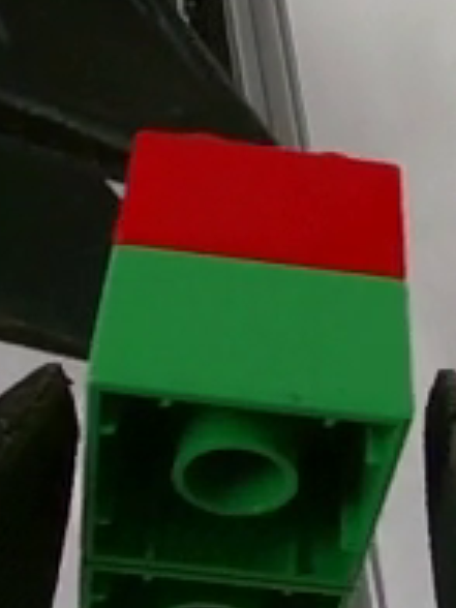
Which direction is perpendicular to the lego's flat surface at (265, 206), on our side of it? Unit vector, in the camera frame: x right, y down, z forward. x=0.05, y=-0.67, z=-0.75
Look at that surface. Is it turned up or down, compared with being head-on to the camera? Up.
